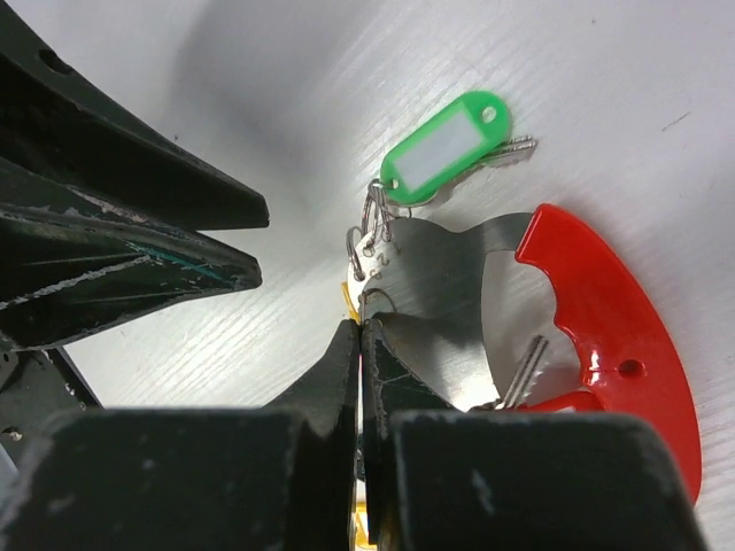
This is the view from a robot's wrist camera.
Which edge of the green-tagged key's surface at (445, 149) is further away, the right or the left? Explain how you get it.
Normal (right, down, forward): (-0.37, 0.14, -0.92)
Result: left
